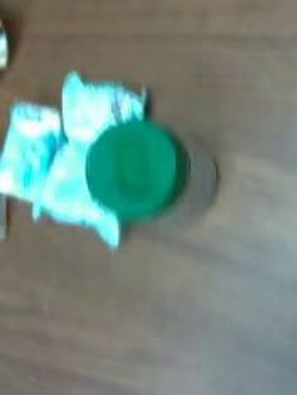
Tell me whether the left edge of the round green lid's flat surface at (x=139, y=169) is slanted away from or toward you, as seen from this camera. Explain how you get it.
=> Normal (right, down, forward): [-0.42, -0.05, -0.90]
Result: away from me
